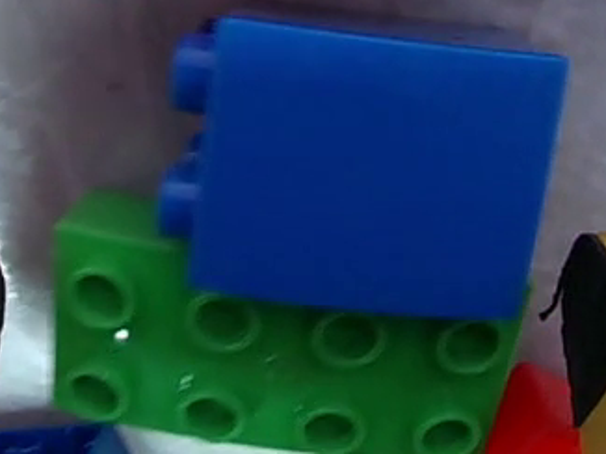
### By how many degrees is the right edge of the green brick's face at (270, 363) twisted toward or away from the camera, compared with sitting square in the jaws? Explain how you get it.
Normal (right, down, forward): [-0.07, 0.35, -0.93]
Line between the fingertips: [1.00, -0.01, 0.03]
Result: toward by 6°

